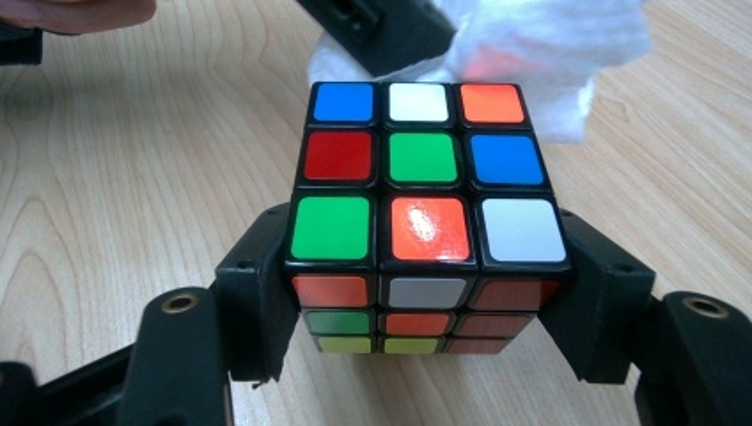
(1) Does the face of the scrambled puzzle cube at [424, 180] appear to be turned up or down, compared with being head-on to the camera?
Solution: Up.
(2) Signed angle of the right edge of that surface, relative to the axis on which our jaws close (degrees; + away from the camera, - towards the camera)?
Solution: 1
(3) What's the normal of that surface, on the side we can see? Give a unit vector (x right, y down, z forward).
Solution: x=0.02, y=-0.54, z=-0.84
